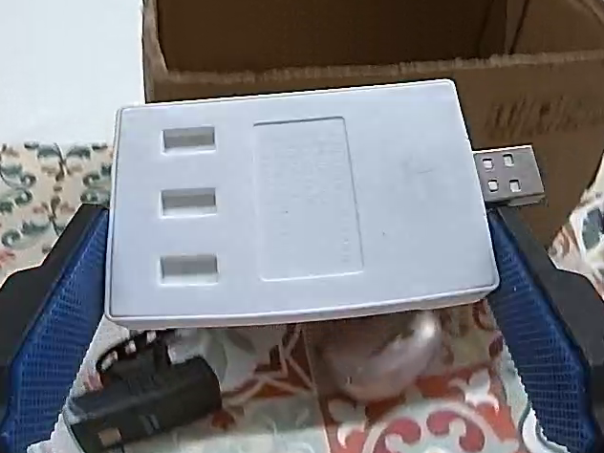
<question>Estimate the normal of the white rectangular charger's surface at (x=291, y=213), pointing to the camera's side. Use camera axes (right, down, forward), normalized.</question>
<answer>(-0.04, -0.28, -0.96)</answer>
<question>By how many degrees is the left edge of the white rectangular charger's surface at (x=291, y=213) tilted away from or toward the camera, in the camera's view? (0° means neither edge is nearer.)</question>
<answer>3° away from the camera</answer>
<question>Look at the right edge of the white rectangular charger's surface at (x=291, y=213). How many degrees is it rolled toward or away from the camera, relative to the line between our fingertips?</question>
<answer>3° toward the camera</answer>
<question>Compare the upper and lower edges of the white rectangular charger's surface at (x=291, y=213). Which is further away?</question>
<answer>The upper edge</answer>
